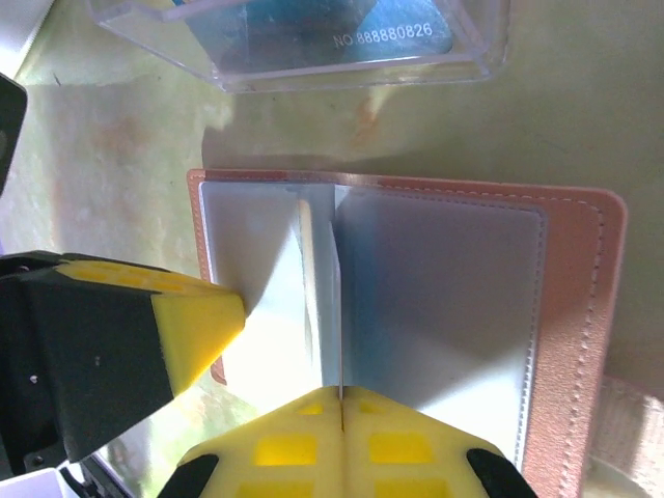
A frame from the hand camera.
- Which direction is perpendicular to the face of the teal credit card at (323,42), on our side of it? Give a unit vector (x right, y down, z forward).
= x=-0.32, y=0.94, z=-0.11
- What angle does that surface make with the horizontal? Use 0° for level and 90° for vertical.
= 59°
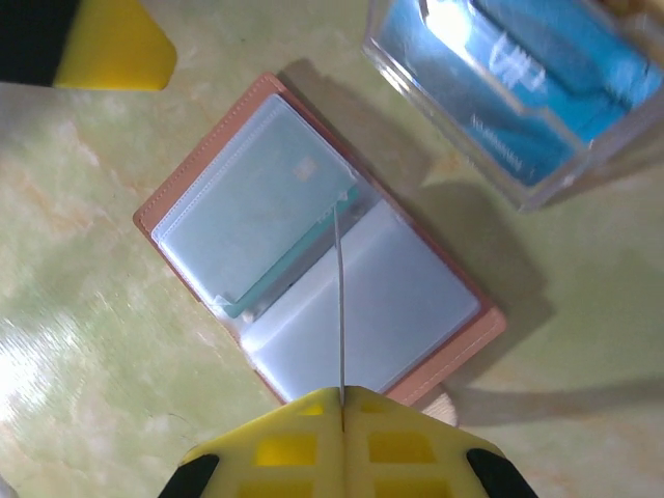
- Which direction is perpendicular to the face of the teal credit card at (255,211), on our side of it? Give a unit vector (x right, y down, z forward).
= x=-0.27, y=0.01, z=-0.96
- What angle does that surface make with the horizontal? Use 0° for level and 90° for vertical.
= 2°
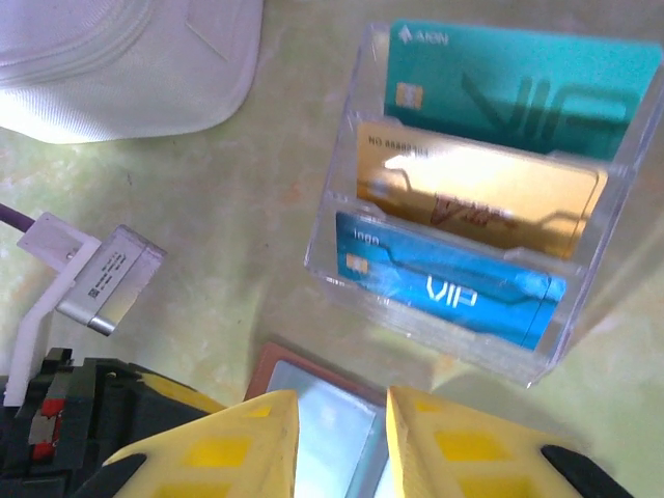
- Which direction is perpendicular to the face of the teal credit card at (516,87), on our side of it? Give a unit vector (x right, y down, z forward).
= x=-0.51, y=0.46, z=-0.73
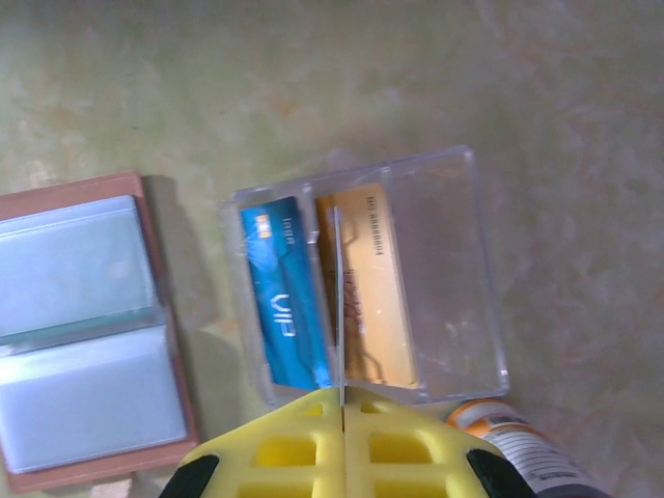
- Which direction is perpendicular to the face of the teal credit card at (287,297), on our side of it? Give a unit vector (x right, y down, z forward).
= x=-0.64, y=0.17, z=-0.75
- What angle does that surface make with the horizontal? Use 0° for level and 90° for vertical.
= 42°
